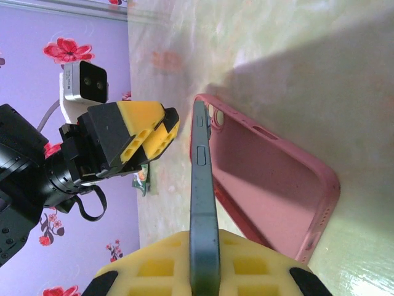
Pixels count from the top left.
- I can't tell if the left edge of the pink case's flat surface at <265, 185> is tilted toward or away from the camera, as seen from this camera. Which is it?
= away from the camera
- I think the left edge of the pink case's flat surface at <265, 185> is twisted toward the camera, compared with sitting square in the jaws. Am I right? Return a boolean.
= false
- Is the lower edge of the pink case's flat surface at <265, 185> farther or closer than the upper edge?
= farther
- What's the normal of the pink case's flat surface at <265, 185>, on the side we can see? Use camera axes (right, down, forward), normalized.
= [-0.91, 0.07, -0.41]
